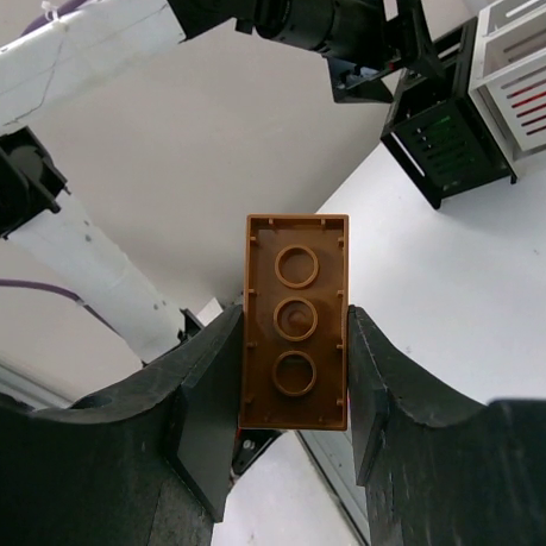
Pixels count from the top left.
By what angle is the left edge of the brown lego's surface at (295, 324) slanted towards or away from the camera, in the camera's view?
3° away from the camera

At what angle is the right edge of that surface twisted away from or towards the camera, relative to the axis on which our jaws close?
0°

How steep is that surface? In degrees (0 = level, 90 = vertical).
51°

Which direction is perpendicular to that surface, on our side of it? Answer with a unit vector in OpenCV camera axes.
(-0.09, -0.22, -0.97)

